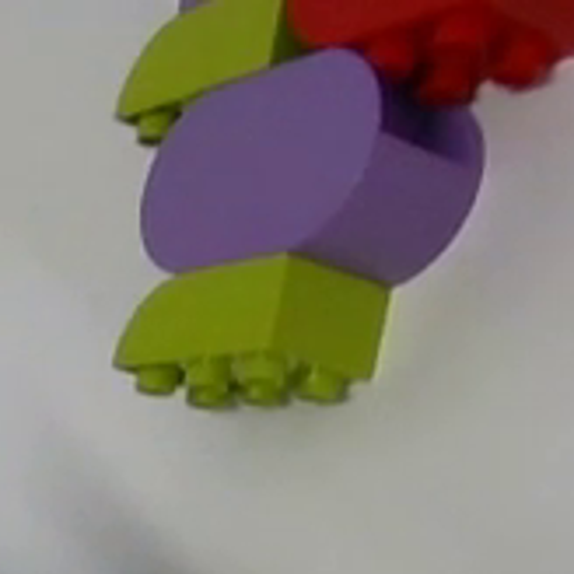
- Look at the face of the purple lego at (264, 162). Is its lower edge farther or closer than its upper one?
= Closer.
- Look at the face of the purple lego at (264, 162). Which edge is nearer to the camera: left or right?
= Right.
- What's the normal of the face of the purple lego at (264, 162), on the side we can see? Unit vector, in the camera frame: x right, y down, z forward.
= (-0.67, -0.27, -0.69)
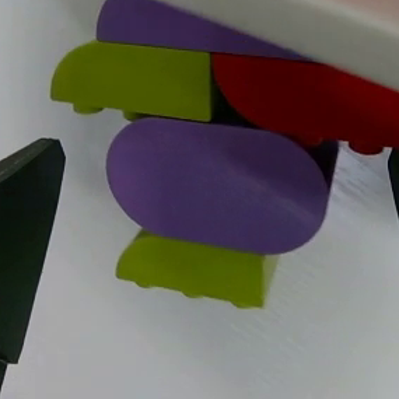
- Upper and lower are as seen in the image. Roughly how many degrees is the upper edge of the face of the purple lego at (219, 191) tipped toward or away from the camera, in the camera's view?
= Toward by 32 deg.
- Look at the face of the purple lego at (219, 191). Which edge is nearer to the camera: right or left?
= Right.
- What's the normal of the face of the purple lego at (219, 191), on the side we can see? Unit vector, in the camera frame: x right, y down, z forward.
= (-0.31, 0.52, -0.79)
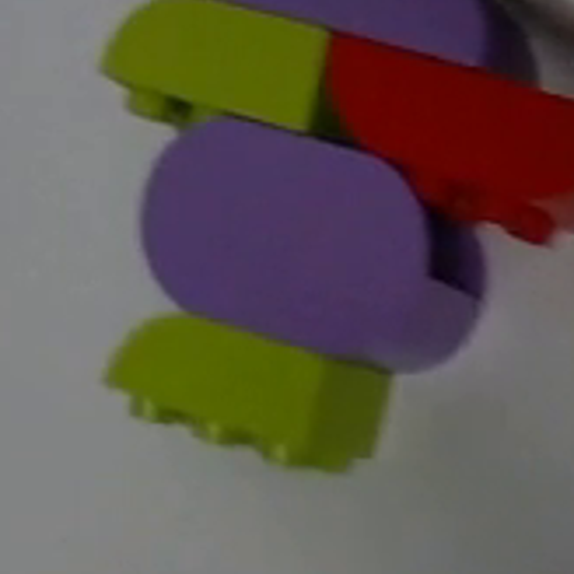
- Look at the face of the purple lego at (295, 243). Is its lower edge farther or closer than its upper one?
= Closer.
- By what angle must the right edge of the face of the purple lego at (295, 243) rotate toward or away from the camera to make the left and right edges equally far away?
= Turn it away from the camera by 29 deg.
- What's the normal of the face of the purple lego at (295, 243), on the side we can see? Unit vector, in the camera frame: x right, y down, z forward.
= (-0.48, -0.15, -0.86)
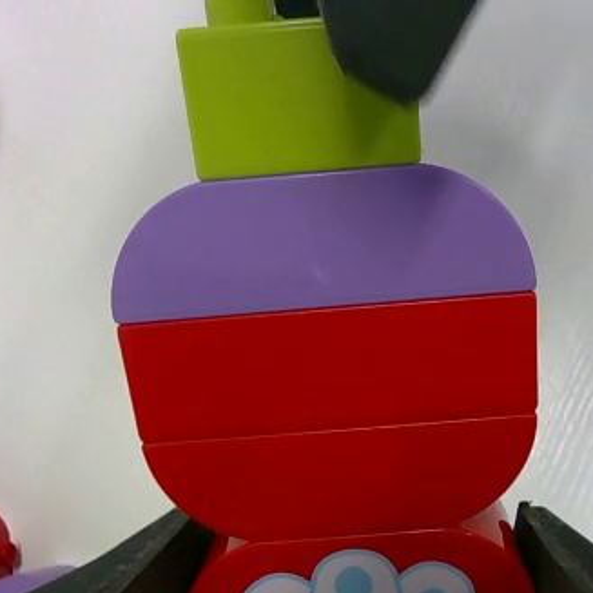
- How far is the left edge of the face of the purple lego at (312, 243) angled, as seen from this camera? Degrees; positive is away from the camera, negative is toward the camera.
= 5
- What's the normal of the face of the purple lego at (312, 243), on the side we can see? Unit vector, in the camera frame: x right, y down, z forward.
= (-0.12, 0.01, -0.99)
